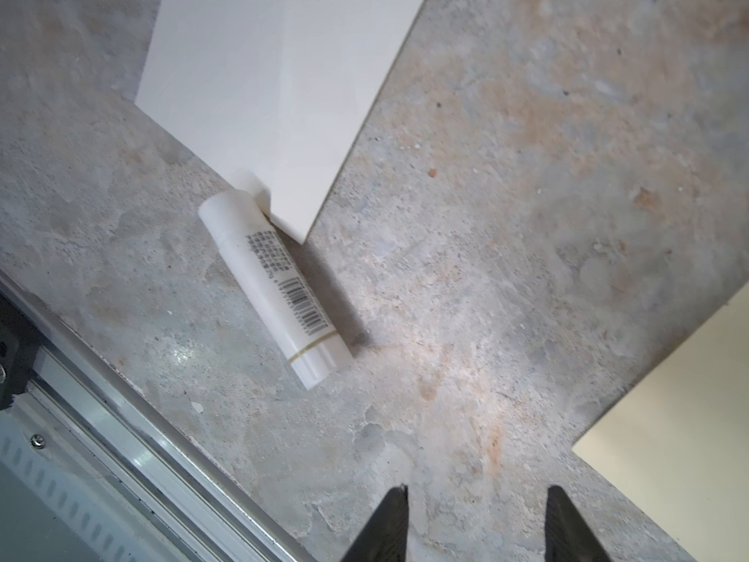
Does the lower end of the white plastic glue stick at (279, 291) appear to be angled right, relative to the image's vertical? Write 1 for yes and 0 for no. 1
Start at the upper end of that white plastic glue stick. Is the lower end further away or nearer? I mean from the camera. nearer
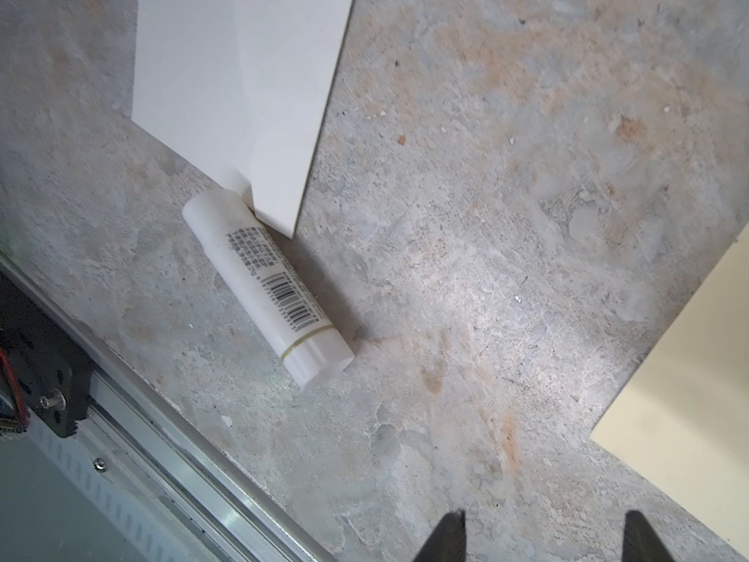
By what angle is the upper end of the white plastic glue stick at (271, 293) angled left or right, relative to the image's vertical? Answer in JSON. {"direction": "left", "degrees": 32}
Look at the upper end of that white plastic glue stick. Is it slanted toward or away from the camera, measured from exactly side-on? away
